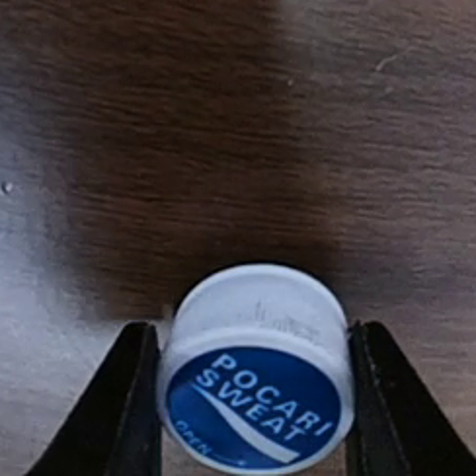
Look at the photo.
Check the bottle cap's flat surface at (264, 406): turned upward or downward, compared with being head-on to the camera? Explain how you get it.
Normal (right, down, forward): x=-0.04, y=0.43, z=-0.90
Result: downward
